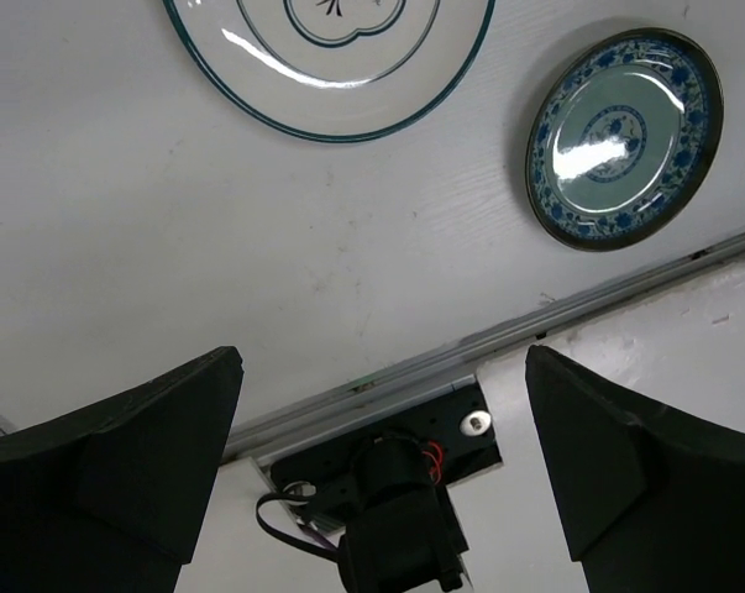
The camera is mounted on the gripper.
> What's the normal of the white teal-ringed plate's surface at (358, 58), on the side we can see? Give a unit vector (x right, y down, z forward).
[0.16, 0.41, -0.90]
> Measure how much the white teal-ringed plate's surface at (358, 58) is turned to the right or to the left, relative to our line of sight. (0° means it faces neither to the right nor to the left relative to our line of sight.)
8 deg to the right
